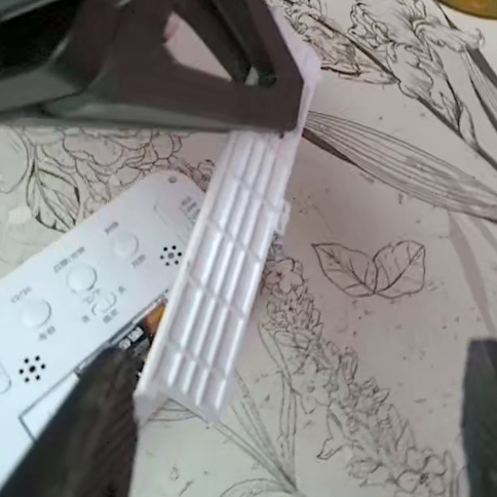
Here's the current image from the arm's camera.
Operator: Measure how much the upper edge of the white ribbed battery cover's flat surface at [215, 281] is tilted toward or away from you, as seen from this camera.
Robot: 3° toward
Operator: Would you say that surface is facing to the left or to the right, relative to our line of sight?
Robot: Right
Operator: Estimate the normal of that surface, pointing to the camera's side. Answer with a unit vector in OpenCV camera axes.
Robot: (0.72, 0.00, -0.69)
